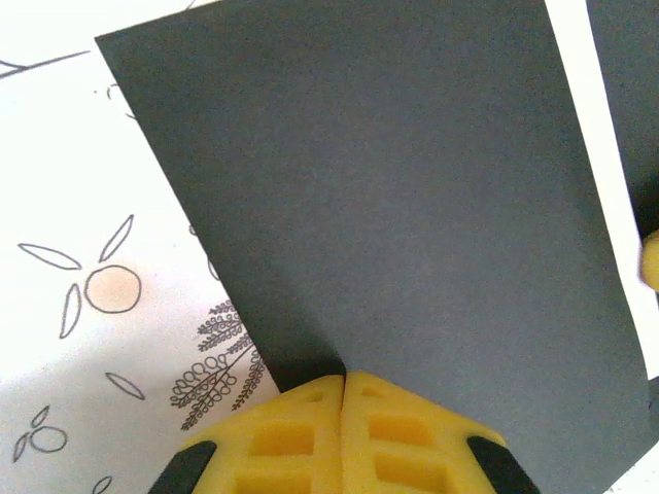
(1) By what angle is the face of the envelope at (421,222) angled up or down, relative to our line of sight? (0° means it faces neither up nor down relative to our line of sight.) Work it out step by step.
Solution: Normal (right, down, forward): x=0.42, y=0.08, z=-0.91
Result: 2° down
